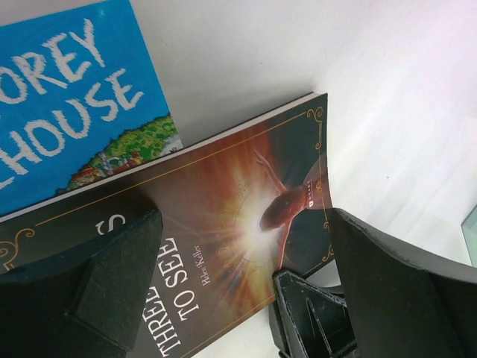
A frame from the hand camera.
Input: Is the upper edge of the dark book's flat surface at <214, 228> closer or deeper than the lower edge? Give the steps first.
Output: Normal (right, down, forward): (0.54, 0.34, -0.77)
Result: closer
